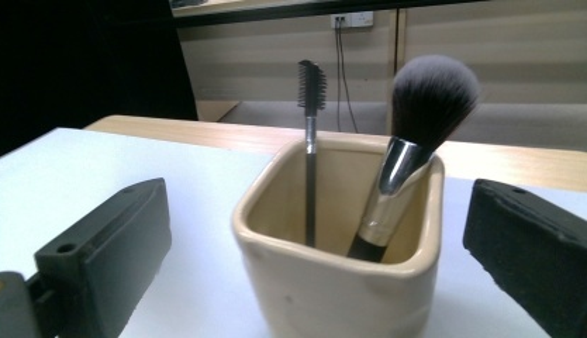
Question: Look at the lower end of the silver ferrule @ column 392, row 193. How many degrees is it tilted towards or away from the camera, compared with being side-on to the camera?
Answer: 14° away

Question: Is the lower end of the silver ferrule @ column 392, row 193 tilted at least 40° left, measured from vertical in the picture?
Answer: No

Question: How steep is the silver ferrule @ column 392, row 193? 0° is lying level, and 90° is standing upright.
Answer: 59°

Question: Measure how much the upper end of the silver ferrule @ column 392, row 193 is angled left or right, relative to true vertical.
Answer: 21° right

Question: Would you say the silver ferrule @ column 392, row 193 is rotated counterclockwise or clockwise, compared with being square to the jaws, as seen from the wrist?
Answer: Clockwise

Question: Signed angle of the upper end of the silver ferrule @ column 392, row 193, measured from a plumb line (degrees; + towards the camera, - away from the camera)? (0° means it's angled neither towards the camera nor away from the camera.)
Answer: -25

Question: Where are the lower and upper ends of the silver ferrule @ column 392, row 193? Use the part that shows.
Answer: column 370, row 242 and column 414, row 144

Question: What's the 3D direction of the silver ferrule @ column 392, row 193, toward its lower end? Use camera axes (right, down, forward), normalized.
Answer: x=-0.31, y=0.91, z=0.28

